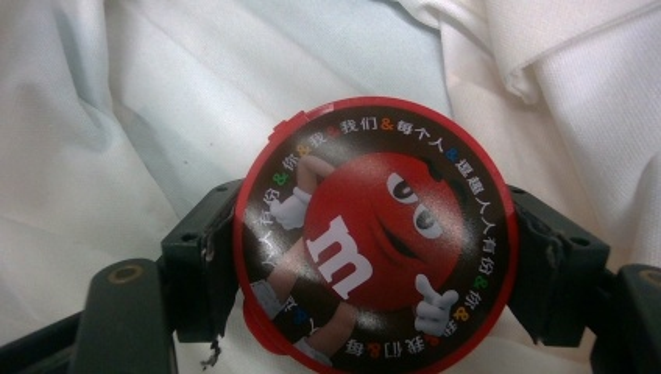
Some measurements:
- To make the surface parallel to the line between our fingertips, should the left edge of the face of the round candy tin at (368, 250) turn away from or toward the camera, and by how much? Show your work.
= Normal (right, down, forward): x=-0.01, y=-0.07, z=-1.00
Line between the fingertips: x=1.00, y=0.01, z=0.01
Result: turn it 1 deg toward the camera
